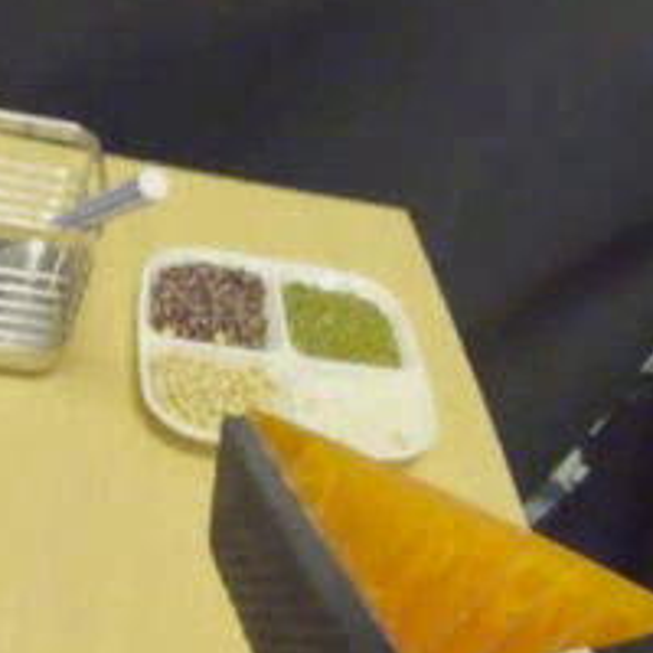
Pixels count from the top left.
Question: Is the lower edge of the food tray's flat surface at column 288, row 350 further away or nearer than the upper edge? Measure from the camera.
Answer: Nearer

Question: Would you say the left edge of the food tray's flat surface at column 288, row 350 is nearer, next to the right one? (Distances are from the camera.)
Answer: Yes

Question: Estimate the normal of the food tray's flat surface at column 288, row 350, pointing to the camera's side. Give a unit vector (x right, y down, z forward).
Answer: [0.37, -0.72, -0.59]

